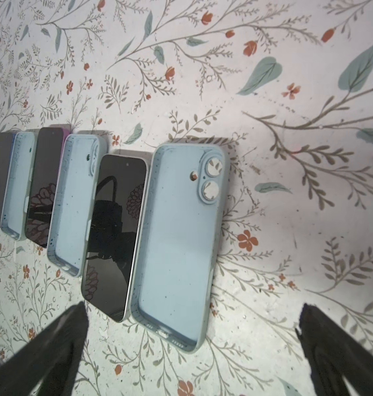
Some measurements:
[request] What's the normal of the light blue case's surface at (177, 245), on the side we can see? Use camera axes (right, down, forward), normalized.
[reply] x=-0.55, y=-0.08, z=-0.83
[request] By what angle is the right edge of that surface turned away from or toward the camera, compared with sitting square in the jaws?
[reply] toward by 32°
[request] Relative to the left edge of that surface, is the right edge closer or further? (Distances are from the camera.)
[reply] closer
